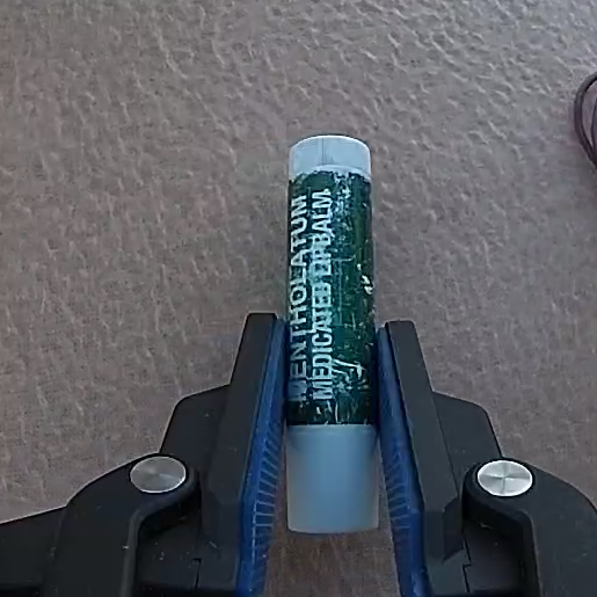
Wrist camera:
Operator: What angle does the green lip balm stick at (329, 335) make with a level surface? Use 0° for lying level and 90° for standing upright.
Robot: 2 degrees.
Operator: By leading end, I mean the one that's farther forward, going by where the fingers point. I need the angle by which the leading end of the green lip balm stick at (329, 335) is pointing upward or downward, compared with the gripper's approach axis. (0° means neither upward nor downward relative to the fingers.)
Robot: 50 degrees up.
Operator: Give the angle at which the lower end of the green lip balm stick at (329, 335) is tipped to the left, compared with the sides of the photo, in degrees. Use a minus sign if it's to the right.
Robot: 0
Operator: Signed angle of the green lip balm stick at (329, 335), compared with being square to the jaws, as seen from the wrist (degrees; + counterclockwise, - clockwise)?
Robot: -1
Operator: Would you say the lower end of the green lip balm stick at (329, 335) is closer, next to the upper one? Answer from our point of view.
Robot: Yes.
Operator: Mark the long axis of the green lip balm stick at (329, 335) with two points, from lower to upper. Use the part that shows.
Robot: (327, 533) and (330, 136)
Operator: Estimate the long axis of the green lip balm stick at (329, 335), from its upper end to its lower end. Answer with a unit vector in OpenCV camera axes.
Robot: [-0.02, 0.98, -0.21]
